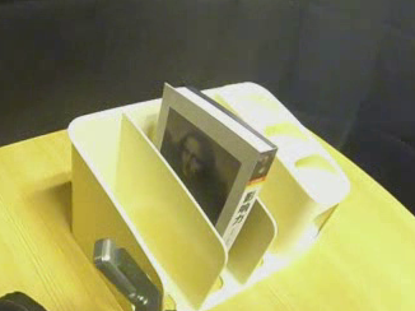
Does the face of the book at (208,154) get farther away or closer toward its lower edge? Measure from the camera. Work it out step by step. Normal (right, down, forward): x=-0.73, y=0.20, z=-0.66
Result: farther away
